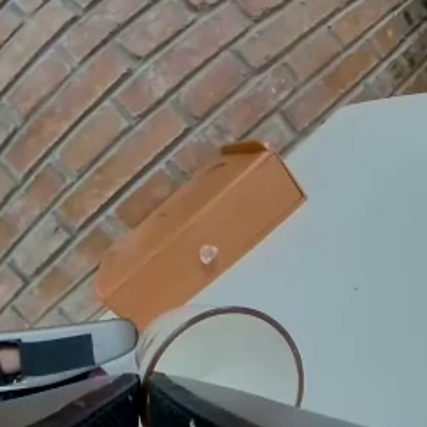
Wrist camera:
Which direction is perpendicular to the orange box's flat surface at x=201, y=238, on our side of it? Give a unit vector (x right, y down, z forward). x=0.26, y=0.16, z=-0.95
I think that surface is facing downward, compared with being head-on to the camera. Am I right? Yes
